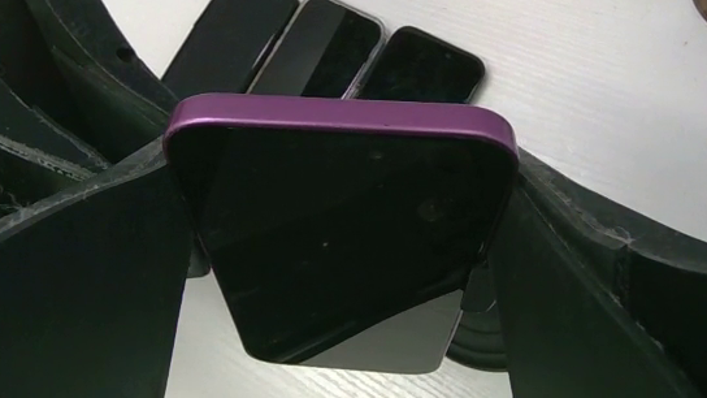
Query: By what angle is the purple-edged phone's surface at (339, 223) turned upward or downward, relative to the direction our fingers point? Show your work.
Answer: Normal (right, down, forward): [-0.02, 0.77, -0.63]
Fingers: [0.00, -0.88, 0.47]
Result: 11 degrees upward
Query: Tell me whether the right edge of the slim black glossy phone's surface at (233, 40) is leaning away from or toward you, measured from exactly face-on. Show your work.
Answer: Normal (right, down, forward): [-0.34, -0.12, -0.93]
Result: toward me
